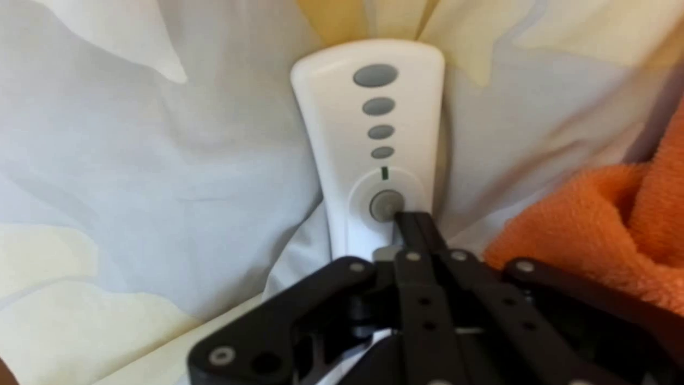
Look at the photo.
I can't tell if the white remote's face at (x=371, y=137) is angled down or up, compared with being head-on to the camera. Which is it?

down

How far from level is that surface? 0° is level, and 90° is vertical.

6 deg

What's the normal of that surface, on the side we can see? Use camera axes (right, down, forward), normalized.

[0.04, 0.44, -0.90]

